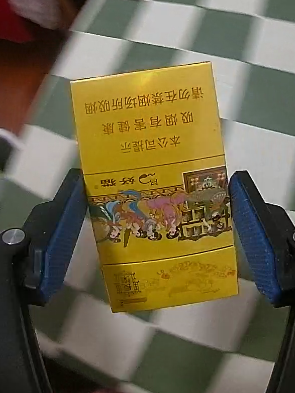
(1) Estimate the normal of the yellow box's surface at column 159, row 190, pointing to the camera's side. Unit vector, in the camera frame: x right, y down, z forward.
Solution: (-0.02, 0.24, -0.97)
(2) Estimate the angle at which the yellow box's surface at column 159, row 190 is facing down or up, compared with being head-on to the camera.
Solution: 13° down
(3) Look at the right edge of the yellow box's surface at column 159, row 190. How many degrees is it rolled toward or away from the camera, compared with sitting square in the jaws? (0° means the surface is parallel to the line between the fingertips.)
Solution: 1° away
